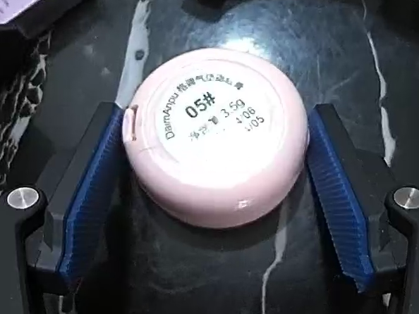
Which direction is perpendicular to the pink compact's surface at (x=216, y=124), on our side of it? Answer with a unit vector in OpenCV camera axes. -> (-0.08, -0.34, -0.94)
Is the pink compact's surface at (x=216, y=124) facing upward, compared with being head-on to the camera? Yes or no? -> yes
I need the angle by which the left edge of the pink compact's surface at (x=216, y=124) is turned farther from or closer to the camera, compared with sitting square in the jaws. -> 4 deg farther from the camera
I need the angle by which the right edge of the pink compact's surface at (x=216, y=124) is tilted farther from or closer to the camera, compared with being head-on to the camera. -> 4 deg closer to the camera
